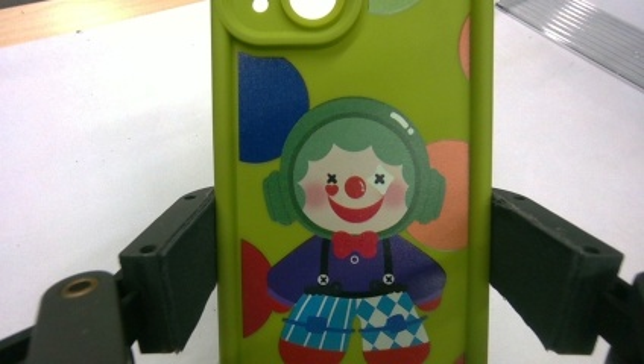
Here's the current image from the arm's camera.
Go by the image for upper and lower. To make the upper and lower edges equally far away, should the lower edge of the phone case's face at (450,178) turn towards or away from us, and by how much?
Turn it towards us by 7°
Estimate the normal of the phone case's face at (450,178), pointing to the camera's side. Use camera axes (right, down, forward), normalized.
[0.02, 0.13, -0.99]
